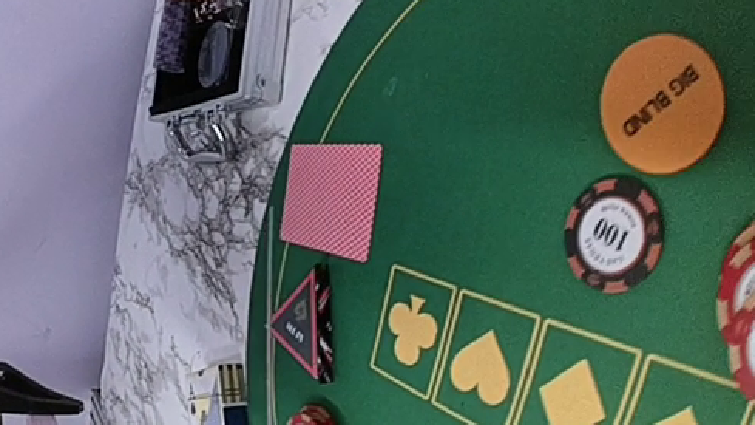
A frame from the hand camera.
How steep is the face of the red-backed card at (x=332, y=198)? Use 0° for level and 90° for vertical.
0 degrees
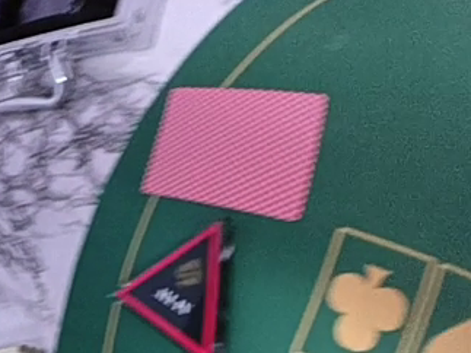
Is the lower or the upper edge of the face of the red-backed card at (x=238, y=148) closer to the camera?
the lower edge
